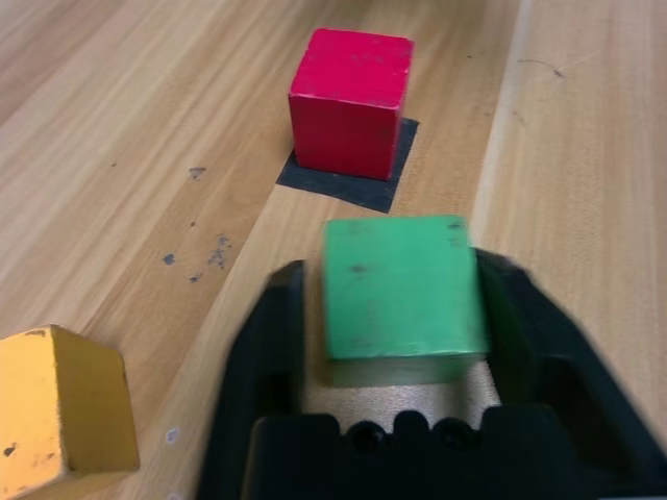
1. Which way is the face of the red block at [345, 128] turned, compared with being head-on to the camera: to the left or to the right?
left
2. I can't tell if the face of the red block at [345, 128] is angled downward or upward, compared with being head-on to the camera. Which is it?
down
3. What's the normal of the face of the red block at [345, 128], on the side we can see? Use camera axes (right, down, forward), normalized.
[-0.21, 0.83, -0.52]
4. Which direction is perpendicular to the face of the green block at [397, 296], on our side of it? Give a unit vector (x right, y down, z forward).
[-0.01, -0.47, -0.88]
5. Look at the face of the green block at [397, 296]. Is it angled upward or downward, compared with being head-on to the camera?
up
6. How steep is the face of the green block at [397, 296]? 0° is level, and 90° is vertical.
1 degree
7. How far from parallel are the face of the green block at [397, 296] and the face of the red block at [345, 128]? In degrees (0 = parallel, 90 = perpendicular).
86 degrees
